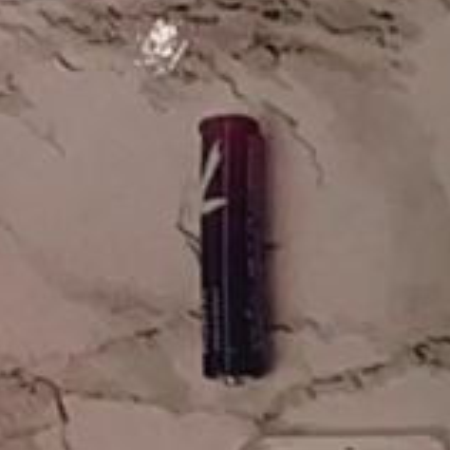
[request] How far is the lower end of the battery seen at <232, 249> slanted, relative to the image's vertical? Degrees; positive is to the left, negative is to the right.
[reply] -1
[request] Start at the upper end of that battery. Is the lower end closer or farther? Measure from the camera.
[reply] Closer.
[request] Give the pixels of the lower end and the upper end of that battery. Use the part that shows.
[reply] <236, 382> and <233, 115>
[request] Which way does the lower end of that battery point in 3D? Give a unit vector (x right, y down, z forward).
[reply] x=0.00, y=0.98, z=-0.21
